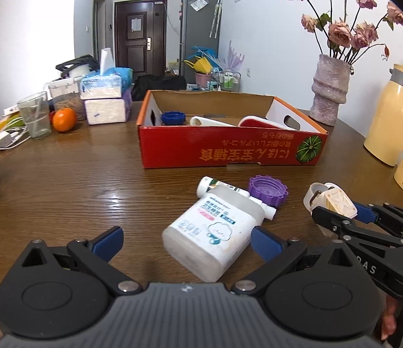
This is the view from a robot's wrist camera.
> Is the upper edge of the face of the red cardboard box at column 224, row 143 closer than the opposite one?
yes
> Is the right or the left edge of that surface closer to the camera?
left
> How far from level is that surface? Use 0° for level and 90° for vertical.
87 degrees
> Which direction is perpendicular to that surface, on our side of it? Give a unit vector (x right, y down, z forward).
[0.16, 0.64, -0.75]
